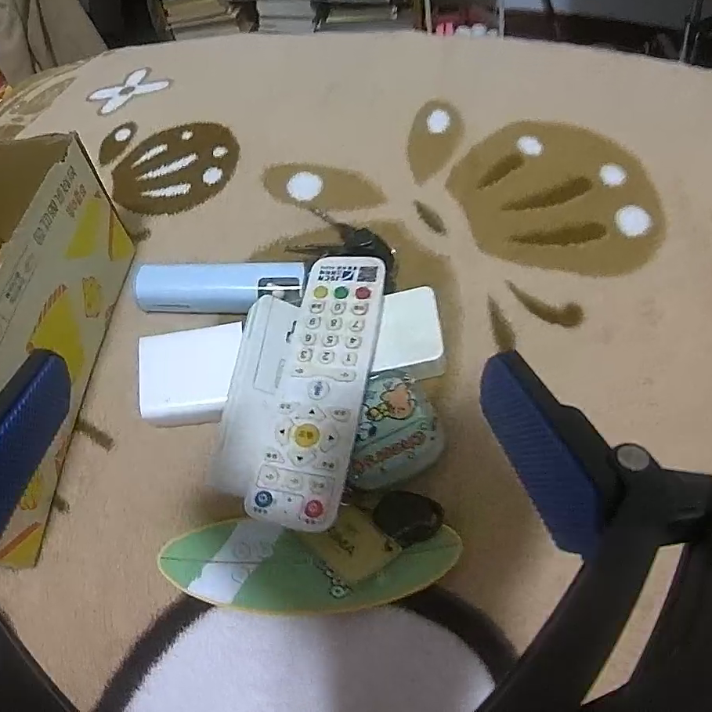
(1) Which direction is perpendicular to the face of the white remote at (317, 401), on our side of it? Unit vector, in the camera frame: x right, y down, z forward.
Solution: [-0.18, -0.45, -0.87]
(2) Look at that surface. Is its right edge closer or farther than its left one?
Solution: closer
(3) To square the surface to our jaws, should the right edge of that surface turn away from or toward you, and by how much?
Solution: turn it away from me by 18°
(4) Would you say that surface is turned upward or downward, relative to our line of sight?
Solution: up
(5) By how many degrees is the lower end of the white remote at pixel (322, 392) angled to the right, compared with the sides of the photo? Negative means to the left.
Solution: -13
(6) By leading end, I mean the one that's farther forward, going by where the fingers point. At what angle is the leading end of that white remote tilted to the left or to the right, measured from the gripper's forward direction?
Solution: right by 18°
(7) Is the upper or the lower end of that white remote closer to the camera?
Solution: lower
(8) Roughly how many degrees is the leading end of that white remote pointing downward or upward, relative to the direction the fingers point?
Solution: up by 34°
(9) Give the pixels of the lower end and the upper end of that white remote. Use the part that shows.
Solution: (287, 528) and (353, 253)
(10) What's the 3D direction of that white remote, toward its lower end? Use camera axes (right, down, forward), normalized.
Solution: [-0.16, 0.89, -0.43]
